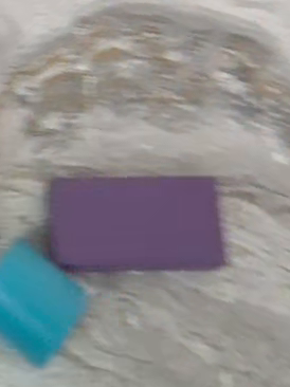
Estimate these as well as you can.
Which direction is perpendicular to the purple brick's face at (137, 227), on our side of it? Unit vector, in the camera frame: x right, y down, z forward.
(0.24, -0.21, -0.95)

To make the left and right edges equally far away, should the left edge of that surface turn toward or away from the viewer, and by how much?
turn it away from the viewer by 13 degrees

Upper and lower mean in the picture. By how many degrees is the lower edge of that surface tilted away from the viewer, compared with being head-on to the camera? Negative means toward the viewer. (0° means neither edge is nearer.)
-10

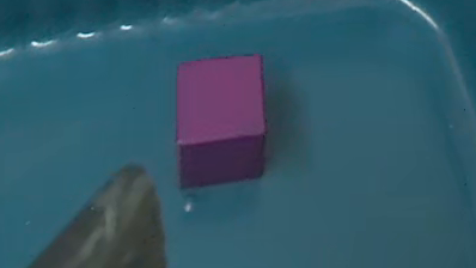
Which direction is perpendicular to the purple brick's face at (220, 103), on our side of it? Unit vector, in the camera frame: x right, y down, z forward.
(-0.06, -0.40, -0.91)

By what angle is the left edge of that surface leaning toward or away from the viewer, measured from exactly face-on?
away by 5 degrees

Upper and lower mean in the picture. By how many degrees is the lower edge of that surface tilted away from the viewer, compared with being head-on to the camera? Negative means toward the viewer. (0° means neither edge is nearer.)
-26

